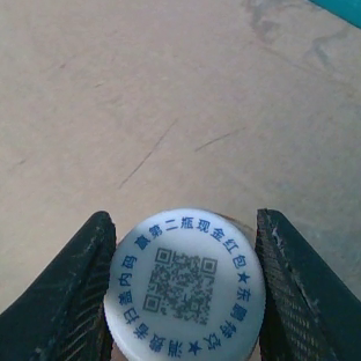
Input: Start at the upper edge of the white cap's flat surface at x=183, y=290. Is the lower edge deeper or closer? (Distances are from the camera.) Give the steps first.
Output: Normal (right, down, forward): [-0.06, -0.45, -0.89]
Result: closer
